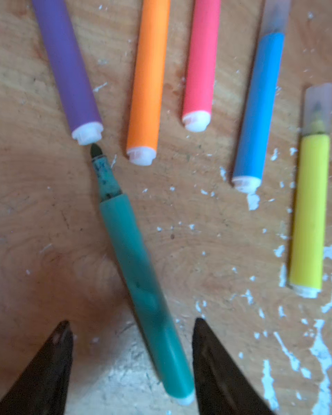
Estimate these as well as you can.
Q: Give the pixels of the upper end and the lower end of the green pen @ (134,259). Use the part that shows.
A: (93,144) and (186,405)
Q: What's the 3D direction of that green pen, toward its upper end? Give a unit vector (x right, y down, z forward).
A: x=-0.35, y=-0.93, z=-0.08
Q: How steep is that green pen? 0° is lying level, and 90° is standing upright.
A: 2°
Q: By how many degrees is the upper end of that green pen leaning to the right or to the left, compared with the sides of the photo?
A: 20° to the left
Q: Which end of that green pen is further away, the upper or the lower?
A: the lower end
